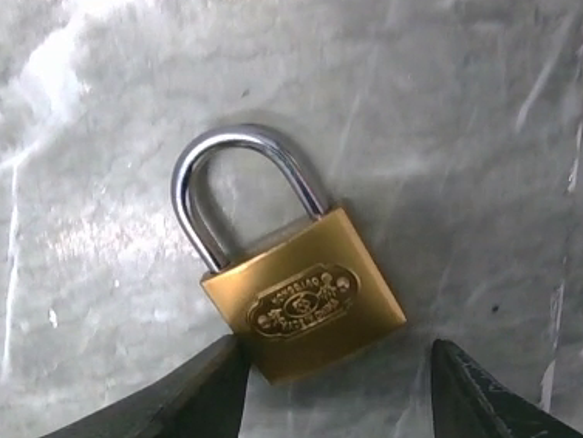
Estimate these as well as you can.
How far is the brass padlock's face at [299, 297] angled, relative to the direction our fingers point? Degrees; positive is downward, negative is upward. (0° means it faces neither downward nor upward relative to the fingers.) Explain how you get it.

Normal (right, down, forward): x=-0.12, y=0.29, z=-0.95
Fingers: x=0.09, y=-0.71, z=0.70
Result: -28

